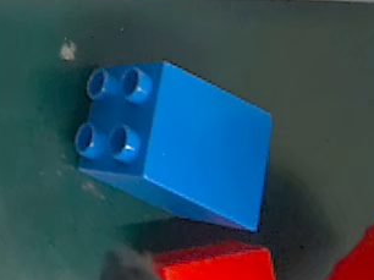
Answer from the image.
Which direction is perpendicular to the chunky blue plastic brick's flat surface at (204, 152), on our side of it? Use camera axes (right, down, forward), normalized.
(0.63, 0.05, -0.77)
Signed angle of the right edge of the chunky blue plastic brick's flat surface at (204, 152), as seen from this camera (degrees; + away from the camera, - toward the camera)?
40
